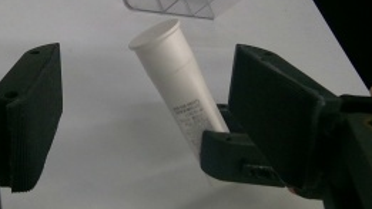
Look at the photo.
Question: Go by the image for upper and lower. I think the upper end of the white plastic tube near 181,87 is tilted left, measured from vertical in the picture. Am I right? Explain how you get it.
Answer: Ends: upper 150,27; lower 215,151
Result: yes

